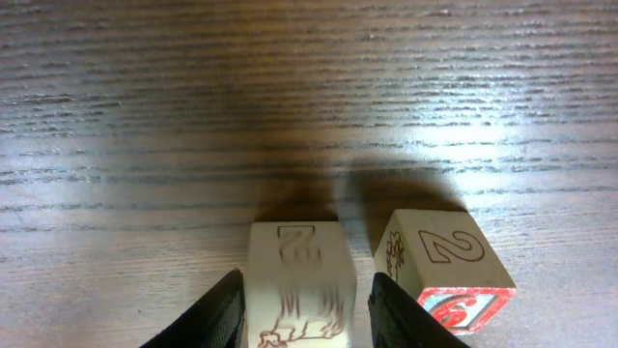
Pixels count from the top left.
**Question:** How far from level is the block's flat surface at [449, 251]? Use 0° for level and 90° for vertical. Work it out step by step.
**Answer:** Normal (right, down, forward): x=0.06, y=-0.78, z=-0.63
Up: x=0.08, y=0.63, z=-0.77
Result: 90 degrees.

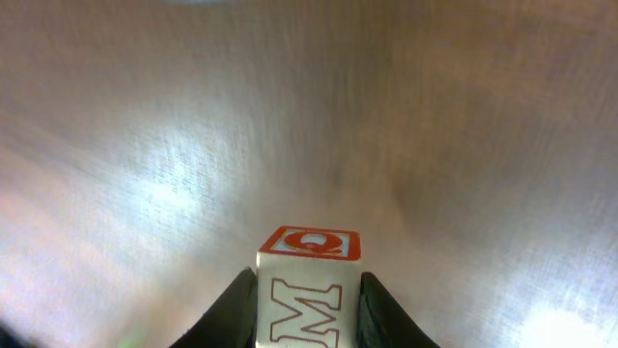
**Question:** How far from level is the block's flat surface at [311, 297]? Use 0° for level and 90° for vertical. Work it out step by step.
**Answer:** Normal (right, down, forward): x=-0.11, y=0.02, z=-0.99
Up: x=-0.40, y=0.33, z=-0.85
Result: 26 degrees.

